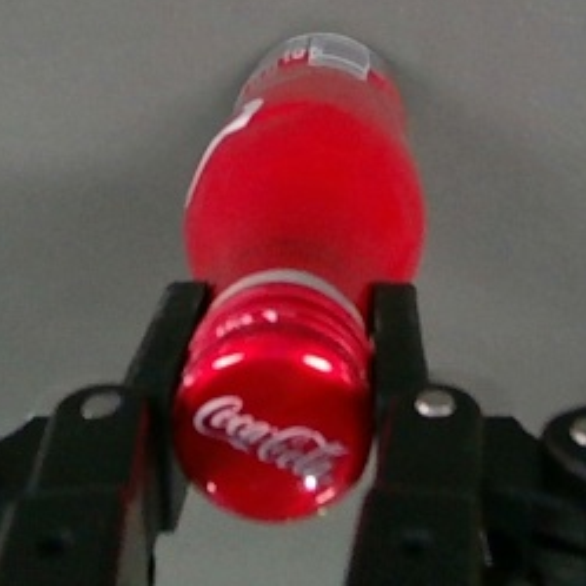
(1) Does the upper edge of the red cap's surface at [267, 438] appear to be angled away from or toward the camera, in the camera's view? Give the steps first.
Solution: Normal (right, down, forward): x=0.00, y=0.47, z=-0.88
Result: Toward.
